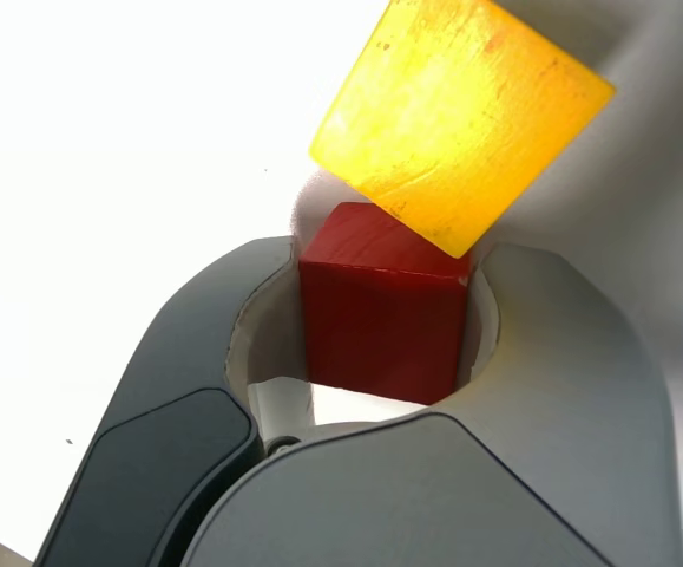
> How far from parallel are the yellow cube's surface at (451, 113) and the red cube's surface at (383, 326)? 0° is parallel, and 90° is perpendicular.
3 deg.
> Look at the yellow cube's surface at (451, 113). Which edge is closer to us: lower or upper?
Upper.
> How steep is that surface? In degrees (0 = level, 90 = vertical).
1 deg.
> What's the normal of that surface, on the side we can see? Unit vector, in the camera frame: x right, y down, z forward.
x=-0.27, y=0.49, z=-0.83
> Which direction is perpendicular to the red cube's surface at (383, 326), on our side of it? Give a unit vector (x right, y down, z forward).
x=-0.26, y=0.44, z=-0.86
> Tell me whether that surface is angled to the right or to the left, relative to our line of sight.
Left.
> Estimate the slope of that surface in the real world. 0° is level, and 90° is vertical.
4 deg.
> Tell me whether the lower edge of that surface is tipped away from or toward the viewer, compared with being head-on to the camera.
Away.
